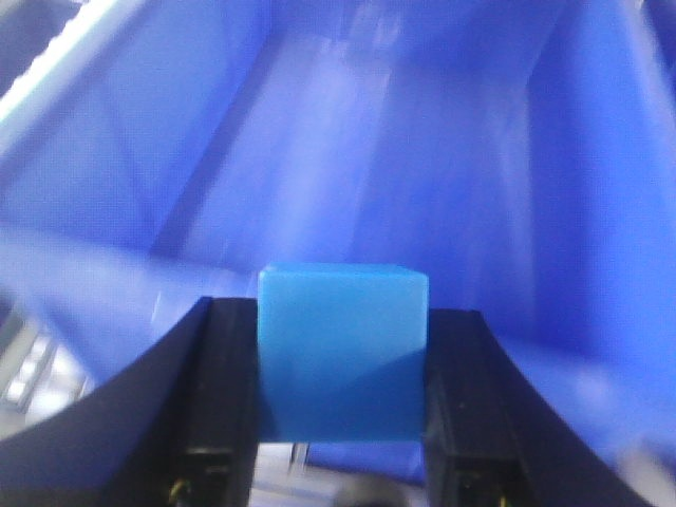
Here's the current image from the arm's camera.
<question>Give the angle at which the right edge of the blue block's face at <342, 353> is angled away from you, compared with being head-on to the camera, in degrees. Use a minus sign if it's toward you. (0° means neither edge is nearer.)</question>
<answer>5</answer>
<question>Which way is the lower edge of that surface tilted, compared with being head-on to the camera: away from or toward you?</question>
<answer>away</answer>
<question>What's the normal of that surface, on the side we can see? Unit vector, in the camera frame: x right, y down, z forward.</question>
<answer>x=0.08, y=0.12, z=-0.99</answer>
